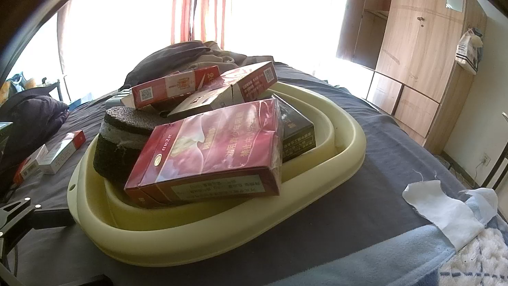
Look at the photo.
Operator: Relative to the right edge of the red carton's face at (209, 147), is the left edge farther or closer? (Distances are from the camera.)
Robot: Farther.
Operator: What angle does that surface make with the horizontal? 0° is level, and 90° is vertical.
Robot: 16 degrees.
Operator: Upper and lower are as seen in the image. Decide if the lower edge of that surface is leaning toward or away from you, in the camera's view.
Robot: Toward me.
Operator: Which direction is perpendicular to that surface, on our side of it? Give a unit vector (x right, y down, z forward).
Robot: [-0.21, -0.75, -0.62]
